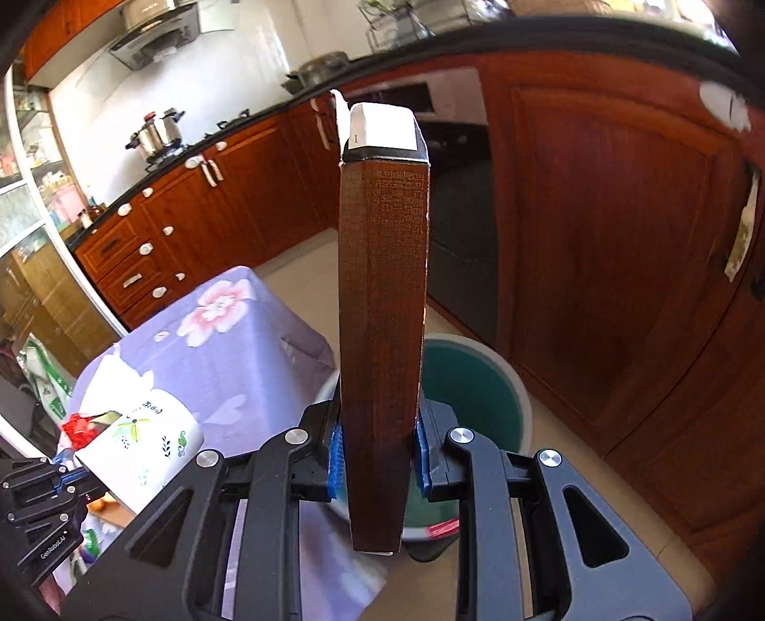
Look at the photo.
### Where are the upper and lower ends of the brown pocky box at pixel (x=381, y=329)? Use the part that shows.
(x=389, y=102) and (x=372, y=554)

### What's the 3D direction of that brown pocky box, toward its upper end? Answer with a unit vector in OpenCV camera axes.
x=0.03, y=-0.96, z=-0.26

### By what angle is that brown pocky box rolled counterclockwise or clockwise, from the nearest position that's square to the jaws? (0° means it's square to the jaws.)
CW by 2°

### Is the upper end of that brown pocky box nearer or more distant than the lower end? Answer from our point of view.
Nearer

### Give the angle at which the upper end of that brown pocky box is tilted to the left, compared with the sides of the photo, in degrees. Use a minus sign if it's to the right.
-2

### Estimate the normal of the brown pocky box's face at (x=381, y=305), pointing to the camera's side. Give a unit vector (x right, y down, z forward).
x=0.07, y=0.28, z=-0.96

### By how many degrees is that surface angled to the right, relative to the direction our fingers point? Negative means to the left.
3

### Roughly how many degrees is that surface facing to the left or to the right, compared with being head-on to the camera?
Right by 4°

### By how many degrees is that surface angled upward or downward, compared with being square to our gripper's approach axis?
Down by 1°

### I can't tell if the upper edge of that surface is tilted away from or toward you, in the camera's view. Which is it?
Toward

